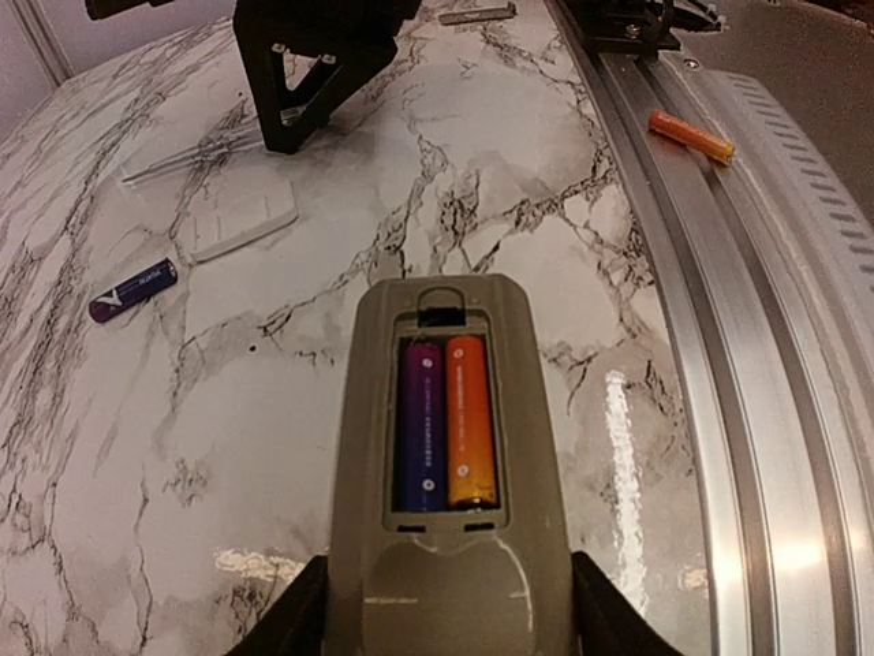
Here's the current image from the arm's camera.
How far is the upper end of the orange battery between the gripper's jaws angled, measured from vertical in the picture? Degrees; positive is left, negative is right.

3

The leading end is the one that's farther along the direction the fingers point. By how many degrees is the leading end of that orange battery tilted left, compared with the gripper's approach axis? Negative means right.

1

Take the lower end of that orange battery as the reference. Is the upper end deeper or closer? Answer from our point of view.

Deeper.

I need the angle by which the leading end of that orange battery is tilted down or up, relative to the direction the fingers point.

Up by 24°.

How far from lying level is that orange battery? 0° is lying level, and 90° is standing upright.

9°.

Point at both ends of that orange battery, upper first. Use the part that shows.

[463, 336] and [473, 508]

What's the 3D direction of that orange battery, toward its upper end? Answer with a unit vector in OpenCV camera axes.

(-0.01, -0.73, 0.69)

